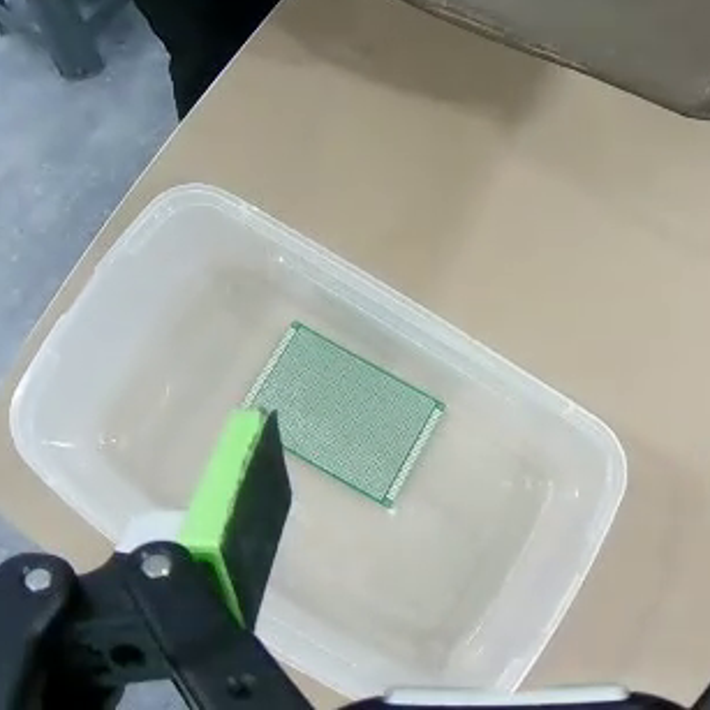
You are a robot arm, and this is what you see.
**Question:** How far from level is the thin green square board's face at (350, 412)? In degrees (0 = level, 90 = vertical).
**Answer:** 1 degree.

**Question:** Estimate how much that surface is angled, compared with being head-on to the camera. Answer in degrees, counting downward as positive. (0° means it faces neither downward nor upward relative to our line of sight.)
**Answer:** -7

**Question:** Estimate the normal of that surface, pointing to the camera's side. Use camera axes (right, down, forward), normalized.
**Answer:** [-0.04, -0.19, -0.98]

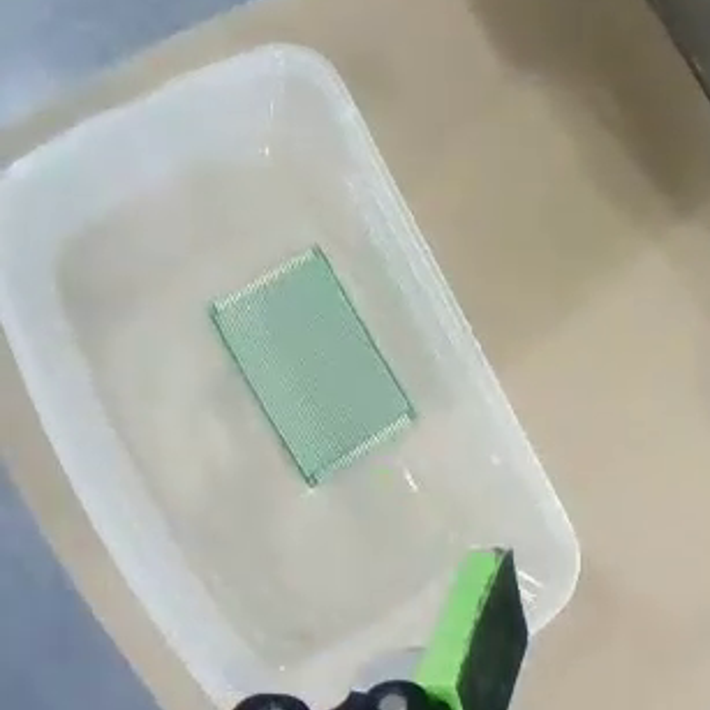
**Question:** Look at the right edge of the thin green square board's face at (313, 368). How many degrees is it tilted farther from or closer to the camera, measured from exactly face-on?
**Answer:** Farther from the camera by 5 degrees.

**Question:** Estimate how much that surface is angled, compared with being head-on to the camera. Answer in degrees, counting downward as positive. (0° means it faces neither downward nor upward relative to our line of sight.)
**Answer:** -2

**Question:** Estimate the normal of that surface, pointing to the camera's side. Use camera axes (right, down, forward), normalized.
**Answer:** [0.14, -0.05, -0.99]

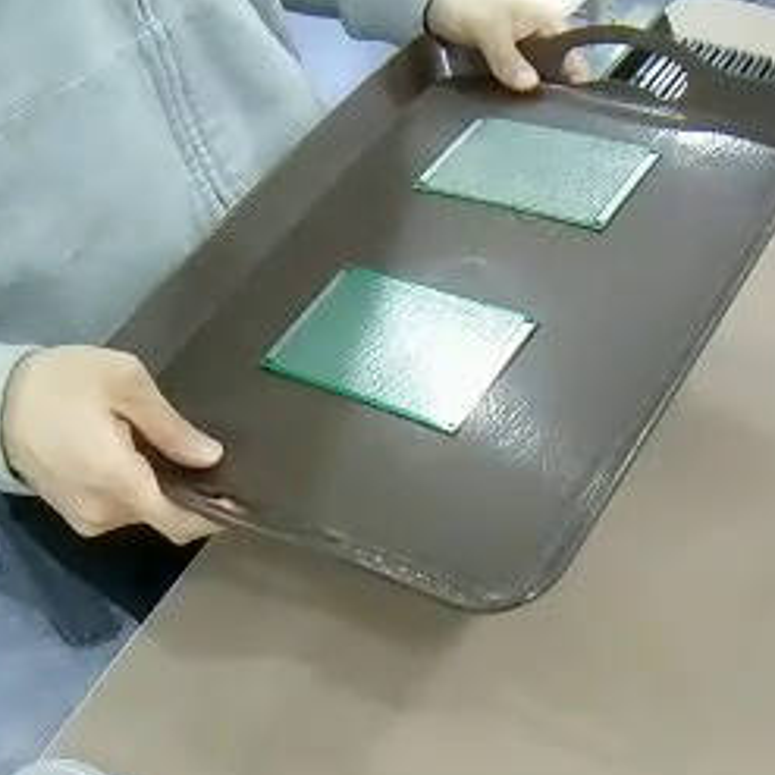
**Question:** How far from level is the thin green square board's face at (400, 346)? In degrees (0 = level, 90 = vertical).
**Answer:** 5 degrees.

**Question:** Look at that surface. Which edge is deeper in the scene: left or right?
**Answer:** The left edge.

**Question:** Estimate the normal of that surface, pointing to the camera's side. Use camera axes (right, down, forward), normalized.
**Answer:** [-0.24, -0.68, -0.70]

